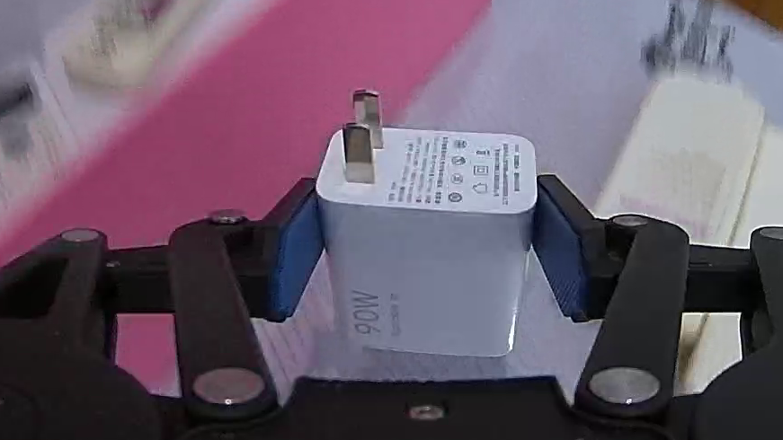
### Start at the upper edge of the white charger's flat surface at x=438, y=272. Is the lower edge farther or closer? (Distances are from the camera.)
farther

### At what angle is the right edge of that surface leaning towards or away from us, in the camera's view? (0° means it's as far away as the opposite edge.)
towards by 3 degrees

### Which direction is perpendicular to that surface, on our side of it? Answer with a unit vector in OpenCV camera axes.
x=-0.09, y=0.66, z=-0.75

